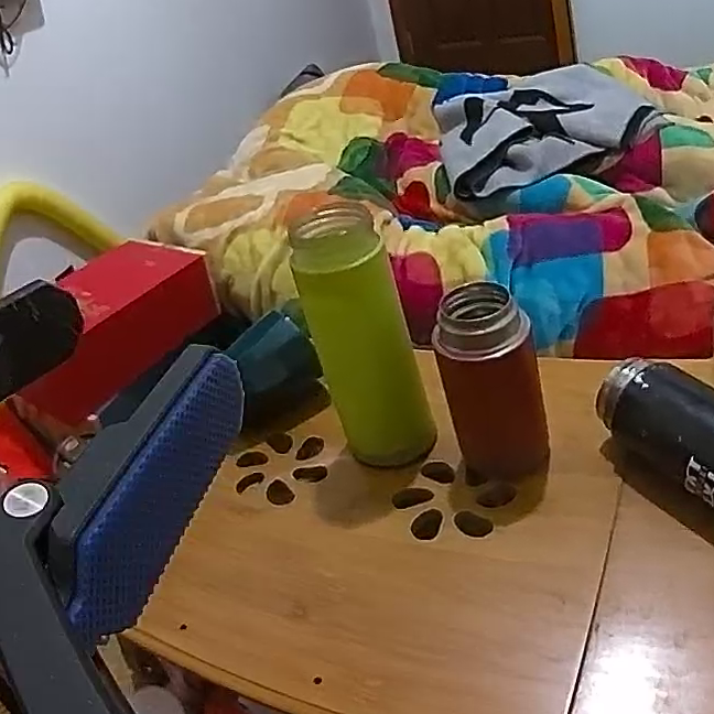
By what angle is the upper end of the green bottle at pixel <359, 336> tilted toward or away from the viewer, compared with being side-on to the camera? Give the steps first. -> Ends: upper <323, 204>; lower <400, 465>
Axis, lower to upper (right, down, forward): [-0.24, -0.82, -0.52]
Result: 31 deg toward.
